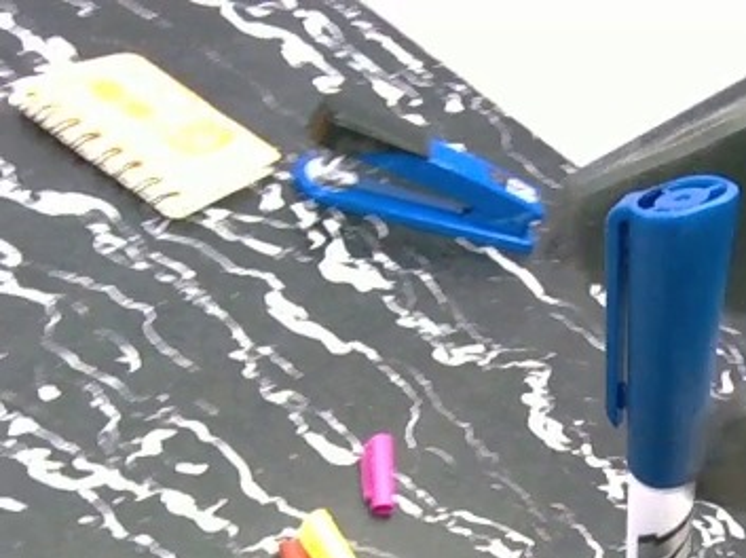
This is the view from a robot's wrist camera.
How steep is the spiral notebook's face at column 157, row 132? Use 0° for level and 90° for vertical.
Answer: 1 degree
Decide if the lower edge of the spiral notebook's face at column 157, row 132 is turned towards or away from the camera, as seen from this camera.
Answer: towards the camera
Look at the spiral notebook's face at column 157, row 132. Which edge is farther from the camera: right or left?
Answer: the right edge
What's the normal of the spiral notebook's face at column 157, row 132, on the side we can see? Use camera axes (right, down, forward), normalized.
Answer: x=0.24, y=-0.70, z=-0.68
